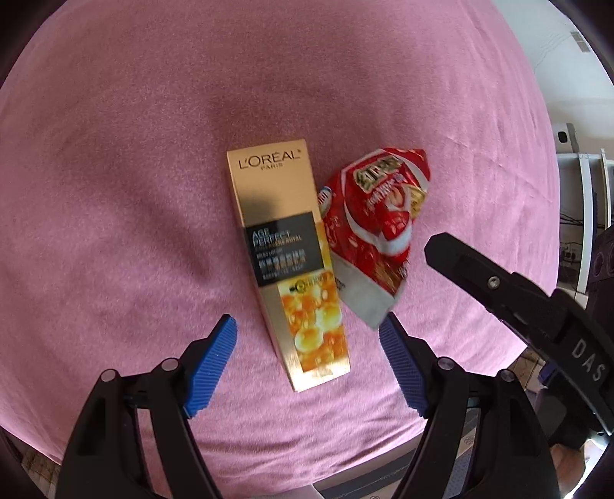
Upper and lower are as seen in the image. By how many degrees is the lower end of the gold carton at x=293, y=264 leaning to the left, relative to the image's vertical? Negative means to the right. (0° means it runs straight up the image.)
-11
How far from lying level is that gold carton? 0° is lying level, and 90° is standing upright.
2 degrees
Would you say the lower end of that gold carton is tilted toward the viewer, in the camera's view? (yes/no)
no
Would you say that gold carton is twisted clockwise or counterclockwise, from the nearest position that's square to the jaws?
CCW
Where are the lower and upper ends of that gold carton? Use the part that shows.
x=319, y=386 and x=270, y=141
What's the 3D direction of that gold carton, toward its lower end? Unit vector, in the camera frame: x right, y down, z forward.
(0.17, 0.96, 0.21)
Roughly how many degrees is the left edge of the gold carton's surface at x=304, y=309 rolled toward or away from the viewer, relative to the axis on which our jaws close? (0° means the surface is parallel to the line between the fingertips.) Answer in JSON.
{"direction": "toward", "degrees": 17}
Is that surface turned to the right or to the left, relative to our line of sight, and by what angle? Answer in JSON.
{"direction": "right", "degrees": 18}
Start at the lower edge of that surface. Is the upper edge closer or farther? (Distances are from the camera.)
closer
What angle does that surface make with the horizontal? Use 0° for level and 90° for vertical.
1 degree
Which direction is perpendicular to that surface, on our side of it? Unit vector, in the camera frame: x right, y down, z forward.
(0.30, 0.12, -0.95)
